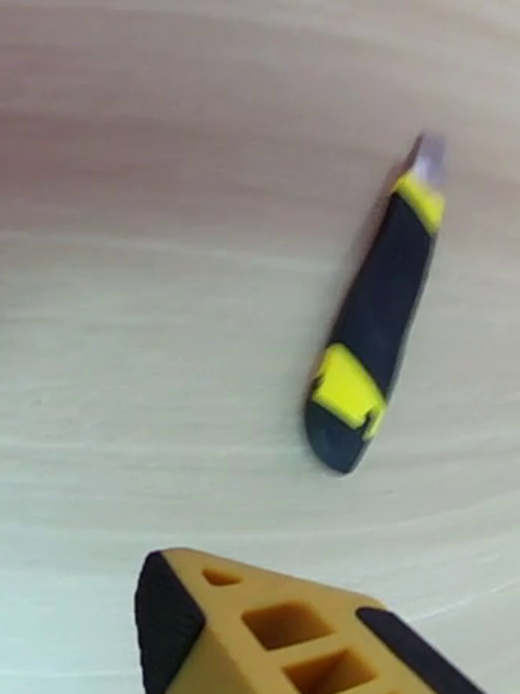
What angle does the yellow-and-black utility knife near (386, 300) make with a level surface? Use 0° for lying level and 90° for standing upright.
5 deg
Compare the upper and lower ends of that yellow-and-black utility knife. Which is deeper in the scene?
the upper end
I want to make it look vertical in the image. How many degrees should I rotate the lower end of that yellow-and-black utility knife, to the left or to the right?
turn it to the right by 19 deg
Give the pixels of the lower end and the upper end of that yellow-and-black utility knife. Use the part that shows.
(317, 461) and (431, 134)
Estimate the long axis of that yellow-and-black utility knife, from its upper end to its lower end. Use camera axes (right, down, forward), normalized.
[-0.44, 0.85, -0.31]
